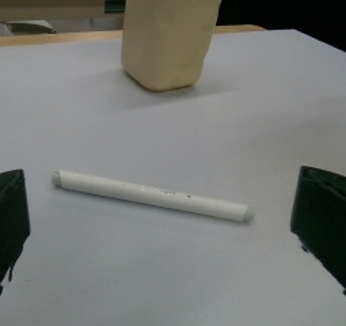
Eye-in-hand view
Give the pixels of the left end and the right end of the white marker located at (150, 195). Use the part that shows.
(52, 177) and (254, 215)
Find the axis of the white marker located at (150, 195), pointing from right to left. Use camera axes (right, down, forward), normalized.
x=-0.98, y=-0.18, z=-0.11
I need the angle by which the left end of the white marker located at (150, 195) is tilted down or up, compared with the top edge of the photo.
11 deg up
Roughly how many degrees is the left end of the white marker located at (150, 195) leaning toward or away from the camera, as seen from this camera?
4 deg toward the camera
